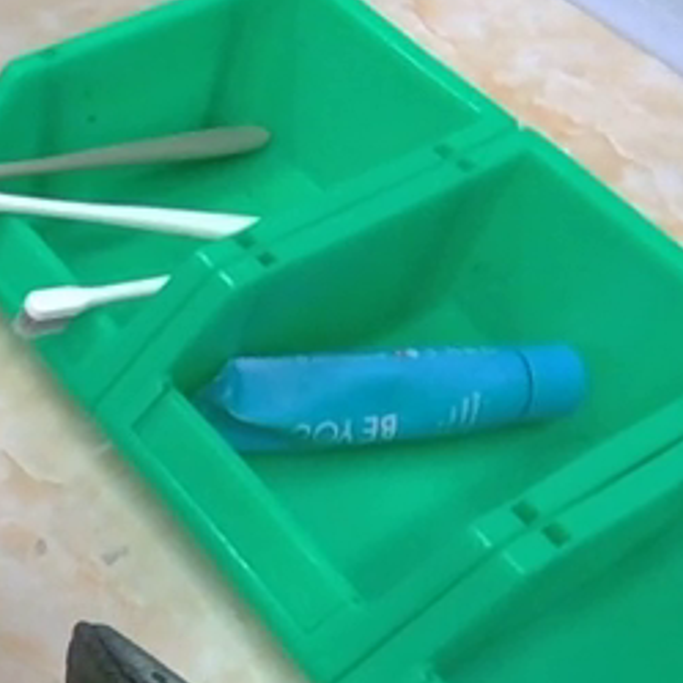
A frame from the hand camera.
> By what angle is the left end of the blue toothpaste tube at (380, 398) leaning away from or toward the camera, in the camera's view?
29 degrees toward
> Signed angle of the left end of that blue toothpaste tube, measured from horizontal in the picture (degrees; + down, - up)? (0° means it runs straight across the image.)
6
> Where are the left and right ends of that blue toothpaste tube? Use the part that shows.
(197, 415) and (585, 378)
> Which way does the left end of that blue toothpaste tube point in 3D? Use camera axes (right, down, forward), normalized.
x=-0.89, y=0.07, z=-0.45
